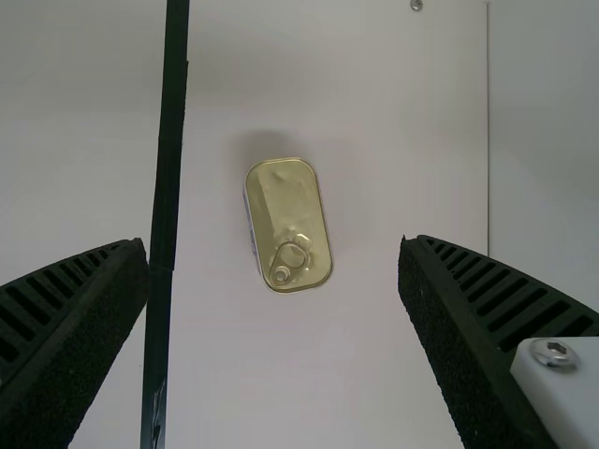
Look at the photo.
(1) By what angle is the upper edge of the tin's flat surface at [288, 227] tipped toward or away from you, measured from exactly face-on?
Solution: 2° away
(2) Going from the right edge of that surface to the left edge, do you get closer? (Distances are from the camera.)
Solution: yes
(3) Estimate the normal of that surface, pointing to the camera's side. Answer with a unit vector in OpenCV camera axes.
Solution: x=0.19, y=-0.05, z=-0.98
